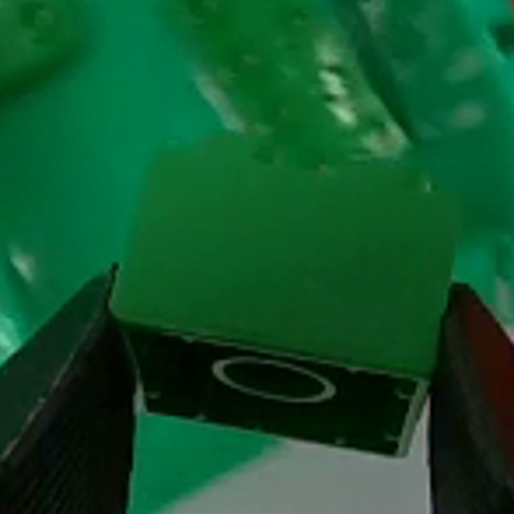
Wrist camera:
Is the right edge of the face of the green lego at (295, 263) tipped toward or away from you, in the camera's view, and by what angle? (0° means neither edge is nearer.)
5° toward me
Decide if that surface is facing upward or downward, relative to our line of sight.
upward
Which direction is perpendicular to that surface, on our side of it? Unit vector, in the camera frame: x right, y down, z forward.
[-0.11, -0.28, -0.95]
